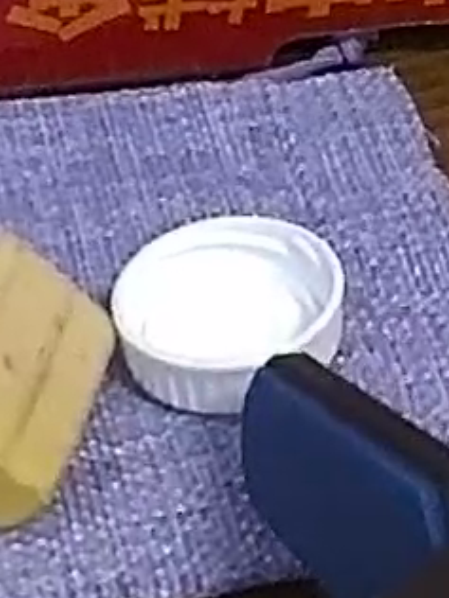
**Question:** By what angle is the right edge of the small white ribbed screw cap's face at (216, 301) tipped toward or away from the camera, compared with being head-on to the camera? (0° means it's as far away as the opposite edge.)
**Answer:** away from the camera by 8°

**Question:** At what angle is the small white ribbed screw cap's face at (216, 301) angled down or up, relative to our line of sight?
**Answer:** up by 44°

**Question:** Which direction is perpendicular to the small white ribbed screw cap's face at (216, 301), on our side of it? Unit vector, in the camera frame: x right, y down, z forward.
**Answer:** x=0.11, y=-0.70, z=-0.71

